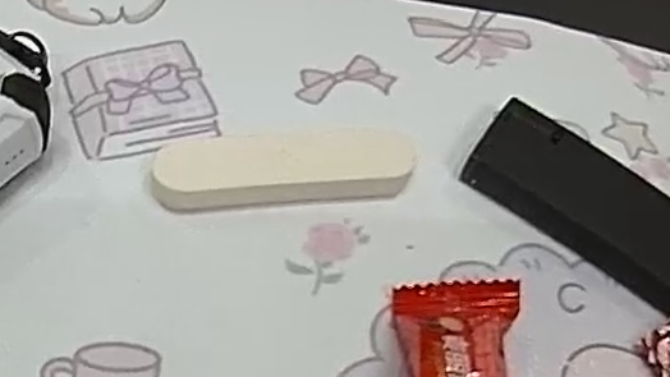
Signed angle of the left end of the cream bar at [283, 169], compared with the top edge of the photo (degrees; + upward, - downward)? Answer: -4
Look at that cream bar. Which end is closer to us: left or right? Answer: Left.
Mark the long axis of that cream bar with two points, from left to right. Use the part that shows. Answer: [149, 181] and [416, 163]
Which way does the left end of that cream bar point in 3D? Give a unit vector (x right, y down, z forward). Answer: x=-0.96, y=0.06, z=-0.27
